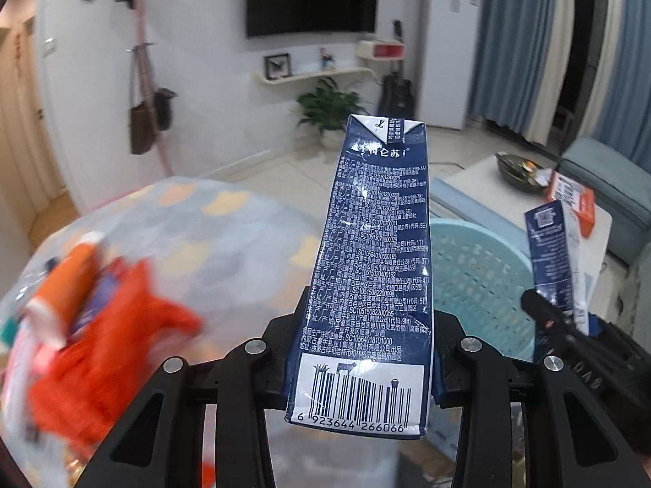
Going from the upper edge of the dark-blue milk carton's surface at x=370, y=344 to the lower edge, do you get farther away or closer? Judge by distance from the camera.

closer

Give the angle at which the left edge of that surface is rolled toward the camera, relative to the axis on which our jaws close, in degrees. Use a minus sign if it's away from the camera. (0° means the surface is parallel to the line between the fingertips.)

-2

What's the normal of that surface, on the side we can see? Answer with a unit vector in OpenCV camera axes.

x=-0.14, y=-0.55, z=-0.82

